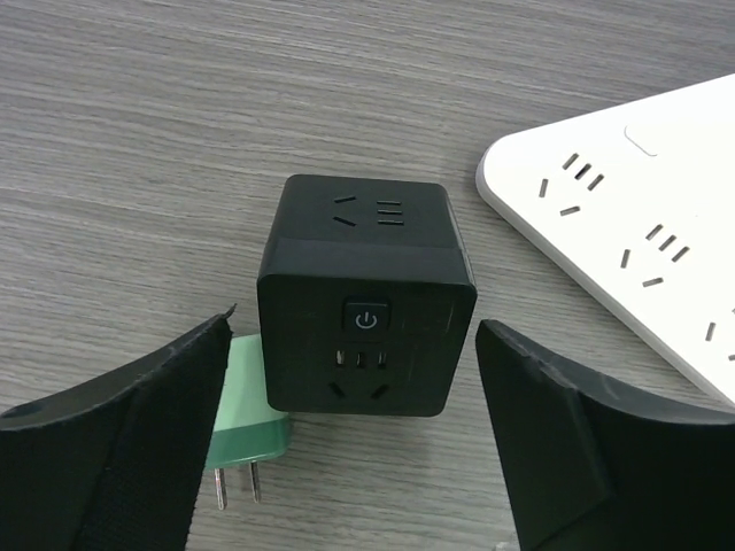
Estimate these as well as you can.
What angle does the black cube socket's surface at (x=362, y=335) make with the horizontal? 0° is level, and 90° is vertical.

42 degrees

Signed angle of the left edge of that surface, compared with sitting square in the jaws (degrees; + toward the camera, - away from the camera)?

0

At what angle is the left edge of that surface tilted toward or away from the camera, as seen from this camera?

0 degrees

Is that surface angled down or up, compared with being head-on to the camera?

down

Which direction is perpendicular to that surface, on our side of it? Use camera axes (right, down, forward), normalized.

x=0.01, y=0.51, z=-0.86

